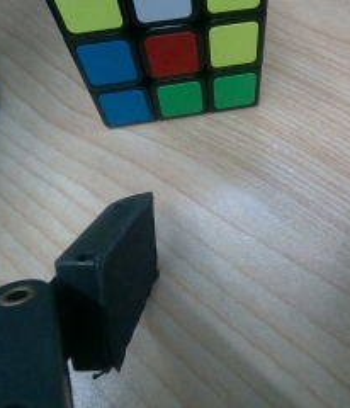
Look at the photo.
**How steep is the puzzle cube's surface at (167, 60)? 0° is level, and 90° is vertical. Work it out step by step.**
Normal (right, down, forward): x=0.09, y=0.83, z=-0.54
Up: x=-0.15, y=-0.49, z=-0.86
Result: 87°.

